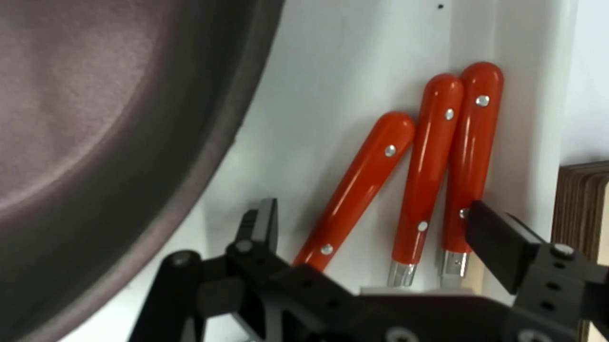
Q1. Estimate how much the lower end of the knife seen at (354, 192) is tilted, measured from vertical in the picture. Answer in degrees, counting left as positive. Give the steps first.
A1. Ends: lower (306, 271); upper (404, 113)
Result: 32

